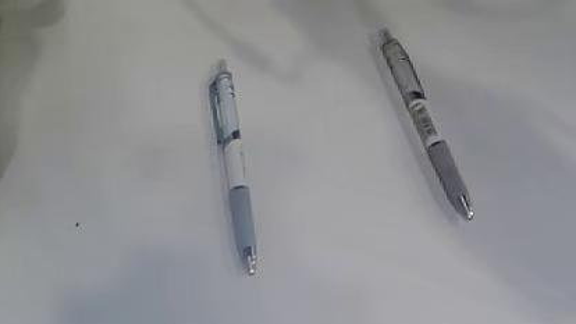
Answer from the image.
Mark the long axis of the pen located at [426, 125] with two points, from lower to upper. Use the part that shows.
[467, 220] and [384, 29]

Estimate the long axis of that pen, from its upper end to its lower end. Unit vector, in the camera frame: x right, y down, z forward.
(0.31, 0.83, -0.46)

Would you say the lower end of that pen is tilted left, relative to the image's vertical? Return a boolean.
False

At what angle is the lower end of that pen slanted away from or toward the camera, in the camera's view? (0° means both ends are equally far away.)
Toward the camera by 26°

